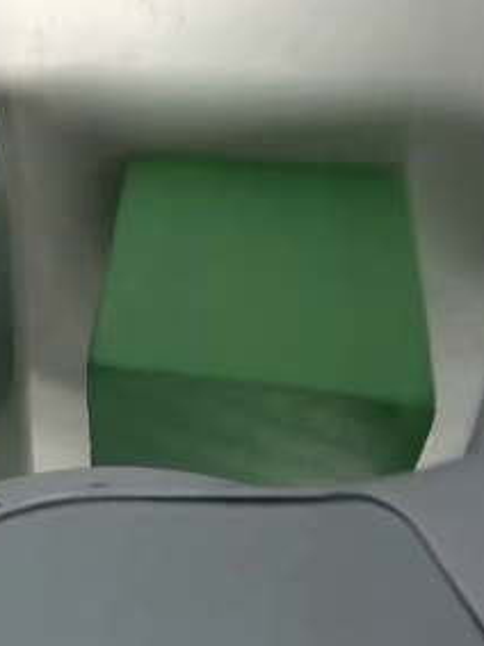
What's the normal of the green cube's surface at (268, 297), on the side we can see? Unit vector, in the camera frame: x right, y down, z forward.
(0.09, -0.64, -0.76)

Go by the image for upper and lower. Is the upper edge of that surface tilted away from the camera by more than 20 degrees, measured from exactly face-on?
yes

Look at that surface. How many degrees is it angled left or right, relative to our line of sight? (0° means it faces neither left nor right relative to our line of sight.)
right by 8 degrees

